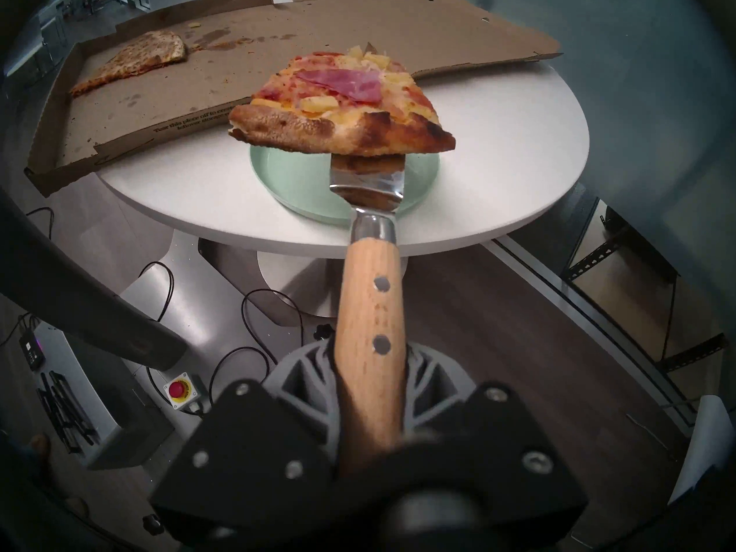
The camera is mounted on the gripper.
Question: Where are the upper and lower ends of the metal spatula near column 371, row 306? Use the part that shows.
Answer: column 372, row 154 and column 369, row 474

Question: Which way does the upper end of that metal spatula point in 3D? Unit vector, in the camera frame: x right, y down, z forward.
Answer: x=0.01, y=-0.84, z=0.54

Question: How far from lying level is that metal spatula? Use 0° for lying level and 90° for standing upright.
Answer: 7°

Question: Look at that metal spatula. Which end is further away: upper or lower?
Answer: upper

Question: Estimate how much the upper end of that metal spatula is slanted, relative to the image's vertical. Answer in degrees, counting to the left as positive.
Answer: -1

